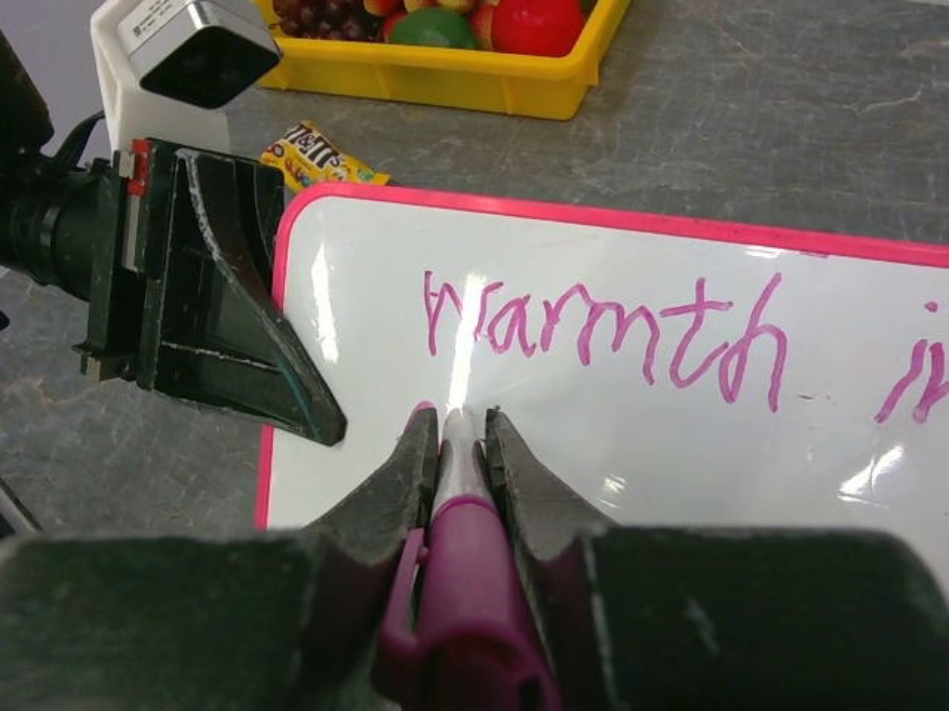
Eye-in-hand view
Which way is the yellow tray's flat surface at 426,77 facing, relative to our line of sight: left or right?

Left

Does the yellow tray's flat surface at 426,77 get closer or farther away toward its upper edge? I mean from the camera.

Closer

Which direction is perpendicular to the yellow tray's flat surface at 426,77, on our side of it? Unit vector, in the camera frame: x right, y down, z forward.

x=-0.36, y=0.91, z=-0.22

